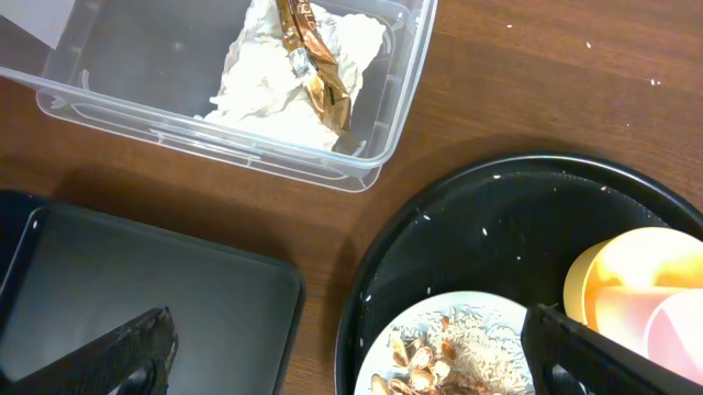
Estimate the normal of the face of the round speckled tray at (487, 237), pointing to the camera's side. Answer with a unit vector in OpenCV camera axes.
[0.01, -0.13, -0.99]
